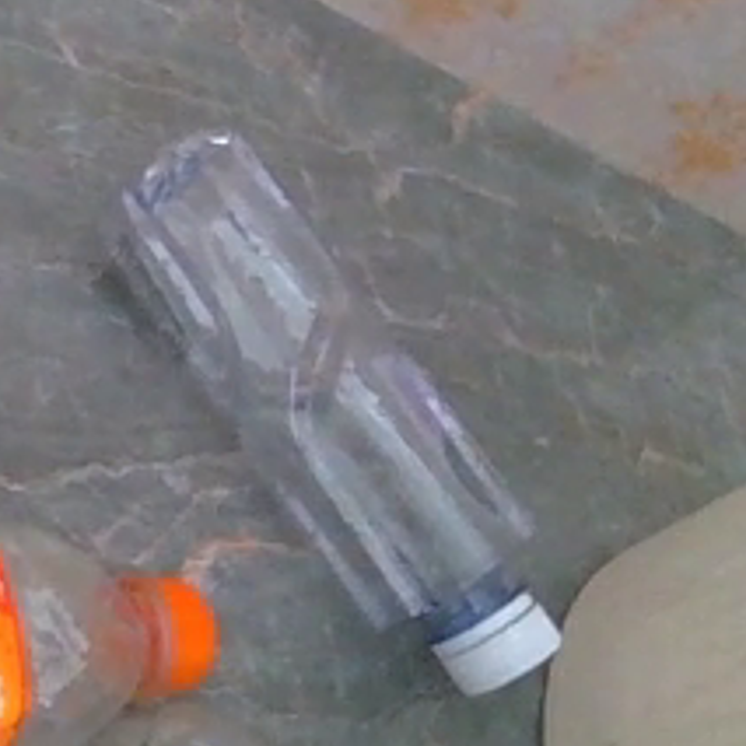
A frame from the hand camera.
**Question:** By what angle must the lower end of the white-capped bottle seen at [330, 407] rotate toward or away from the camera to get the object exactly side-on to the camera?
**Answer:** Turn it away from the camera by 2°.

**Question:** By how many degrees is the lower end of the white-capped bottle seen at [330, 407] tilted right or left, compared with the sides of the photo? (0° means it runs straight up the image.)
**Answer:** Right by 35°.

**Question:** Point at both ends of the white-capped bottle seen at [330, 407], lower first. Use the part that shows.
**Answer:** [520, 675] and [154, 160]

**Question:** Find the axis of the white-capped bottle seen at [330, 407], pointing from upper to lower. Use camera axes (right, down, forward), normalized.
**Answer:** [0.57, 0.82, -0.04]

